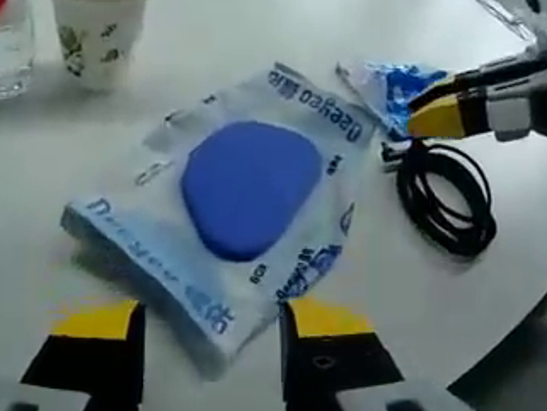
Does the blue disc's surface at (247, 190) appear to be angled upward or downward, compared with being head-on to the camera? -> Up.
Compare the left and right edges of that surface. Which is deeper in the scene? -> Right.
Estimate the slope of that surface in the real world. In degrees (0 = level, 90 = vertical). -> 4°.
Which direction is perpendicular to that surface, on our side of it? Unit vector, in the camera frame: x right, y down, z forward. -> (0.39, -0.51, -0.77)
